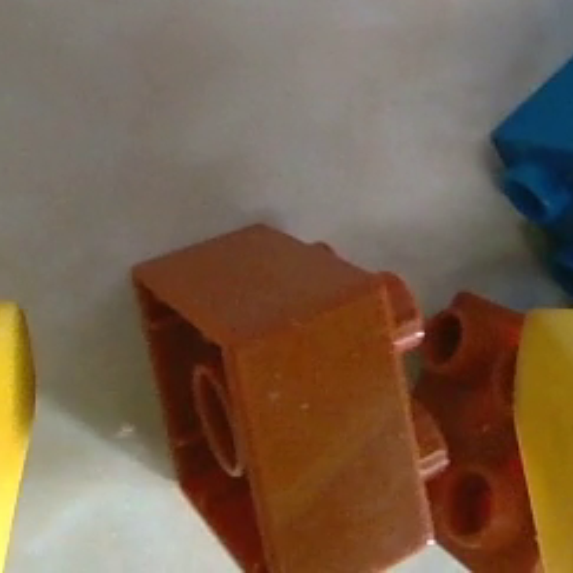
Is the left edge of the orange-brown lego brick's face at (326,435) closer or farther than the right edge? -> Closer
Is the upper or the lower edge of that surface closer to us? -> Upper
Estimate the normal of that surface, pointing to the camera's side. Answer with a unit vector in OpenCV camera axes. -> x=0.41, y=0.19, z=-0.89
